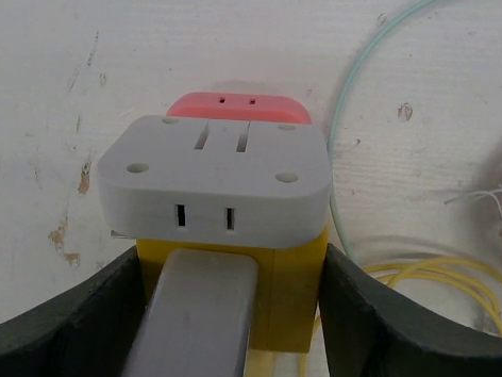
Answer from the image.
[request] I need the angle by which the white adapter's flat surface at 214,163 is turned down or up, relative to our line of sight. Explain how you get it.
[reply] Normal (right, down, forward): x=0.04, y=-0.84, z=-0.54
Result: up by 61 degrees
